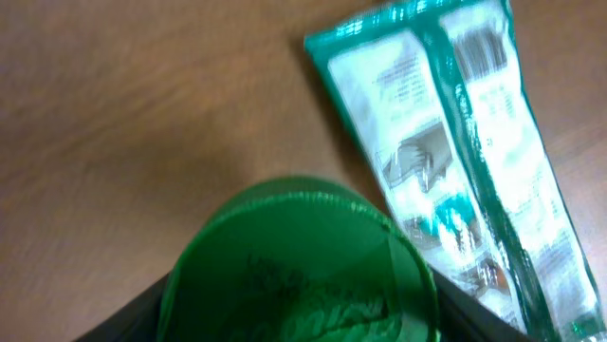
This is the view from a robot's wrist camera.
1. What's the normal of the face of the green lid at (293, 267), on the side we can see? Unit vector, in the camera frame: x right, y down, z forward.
[0.03, 0.02, -1.00]
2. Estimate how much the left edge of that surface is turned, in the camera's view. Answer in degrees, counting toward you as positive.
0
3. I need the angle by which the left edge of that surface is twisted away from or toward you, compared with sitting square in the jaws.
2° toward me
